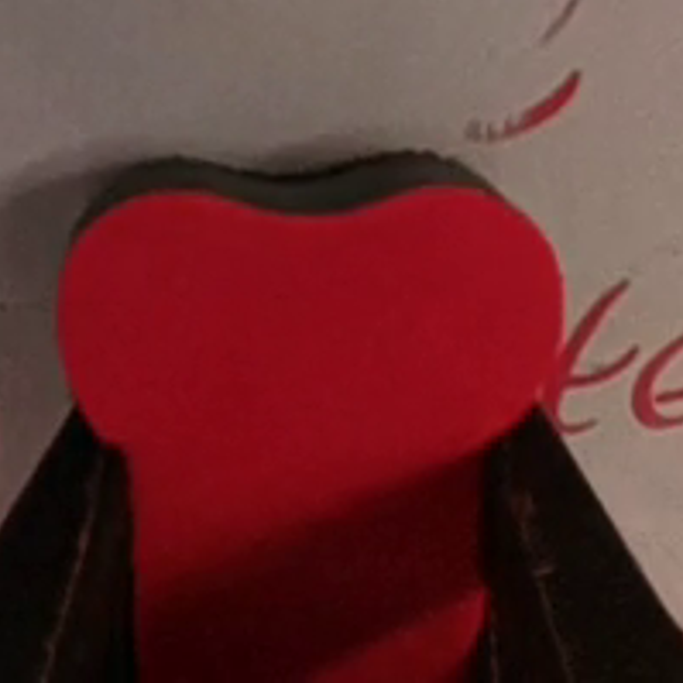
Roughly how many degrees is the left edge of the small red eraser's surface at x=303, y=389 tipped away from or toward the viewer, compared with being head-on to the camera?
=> Toward by 4°
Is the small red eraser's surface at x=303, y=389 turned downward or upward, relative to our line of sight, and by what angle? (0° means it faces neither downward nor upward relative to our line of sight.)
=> Down by 24°
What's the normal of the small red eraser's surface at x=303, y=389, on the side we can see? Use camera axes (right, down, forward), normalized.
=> x=0.09, y=0.36, z=-0.93
